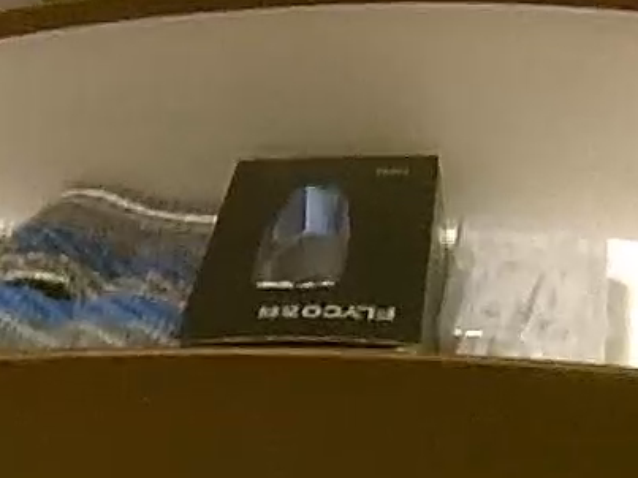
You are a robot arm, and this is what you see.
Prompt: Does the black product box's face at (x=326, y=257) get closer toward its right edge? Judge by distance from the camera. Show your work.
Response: Normal (right, down, forward): x=-0.12, y=-0.85, z=-0.52
Result: Yes.

